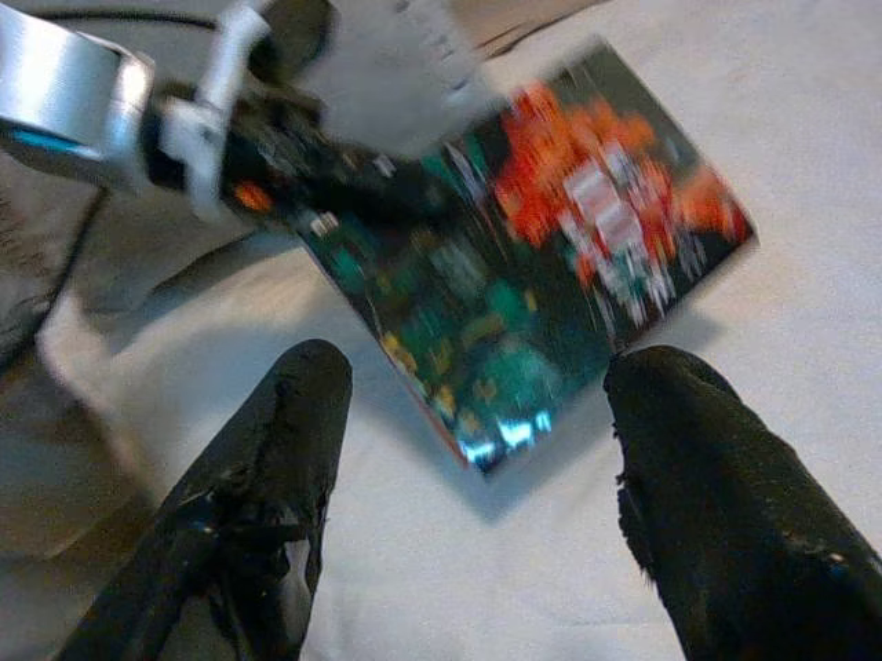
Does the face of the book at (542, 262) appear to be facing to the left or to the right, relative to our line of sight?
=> To the right
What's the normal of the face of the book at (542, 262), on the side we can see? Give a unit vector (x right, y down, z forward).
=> (0.13, -0.16, -0.98)
